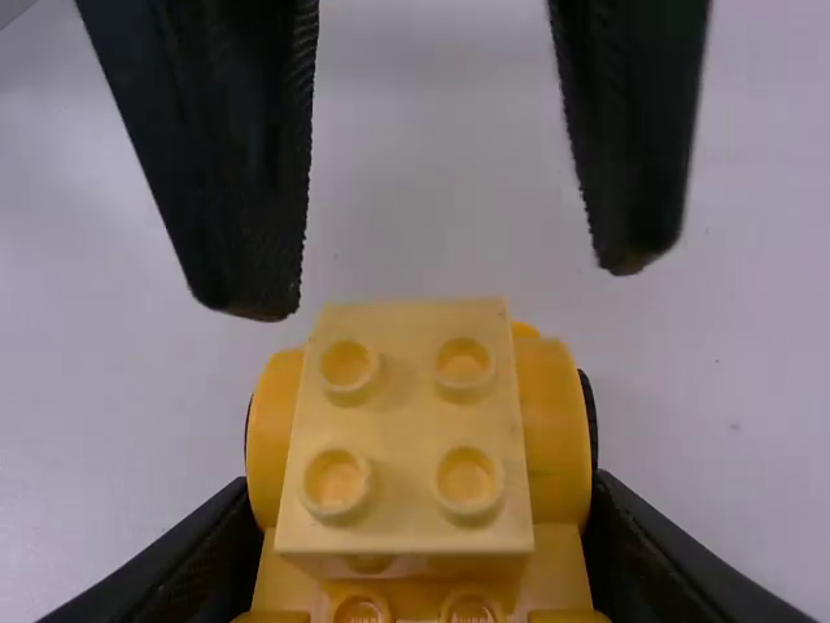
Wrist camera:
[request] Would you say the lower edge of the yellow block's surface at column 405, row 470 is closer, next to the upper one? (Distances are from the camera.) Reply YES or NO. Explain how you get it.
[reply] Normal (right, down, forward): x=-0.09, y=-0.47, z=-0.88
Result: YES
